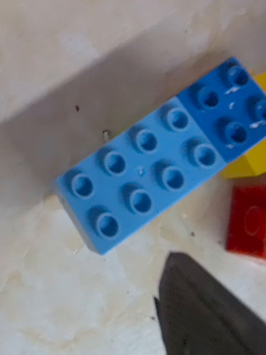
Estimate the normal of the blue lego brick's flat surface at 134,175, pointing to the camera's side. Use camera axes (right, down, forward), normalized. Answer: [0.33, -0.07, -0.94]
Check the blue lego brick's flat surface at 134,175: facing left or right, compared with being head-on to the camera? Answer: right
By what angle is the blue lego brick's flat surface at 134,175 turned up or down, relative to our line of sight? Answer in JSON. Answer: {"direction": "up", "degrees": 5}
